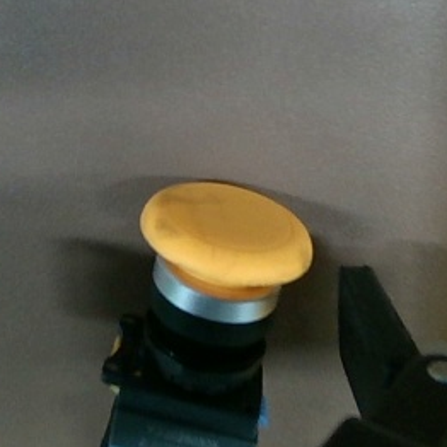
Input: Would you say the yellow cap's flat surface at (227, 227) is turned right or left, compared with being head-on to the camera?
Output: right
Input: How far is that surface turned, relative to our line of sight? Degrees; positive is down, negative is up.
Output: -58
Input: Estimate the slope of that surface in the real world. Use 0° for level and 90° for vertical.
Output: 81°
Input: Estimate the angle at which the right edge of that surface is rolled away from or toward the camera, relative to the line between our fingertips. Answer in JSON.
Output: {"direction": "away", "degrees": 8}
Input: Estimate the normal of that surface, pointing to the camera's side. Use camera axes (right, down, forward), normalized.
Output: x=0.15, y=-0.84, z=-0.52
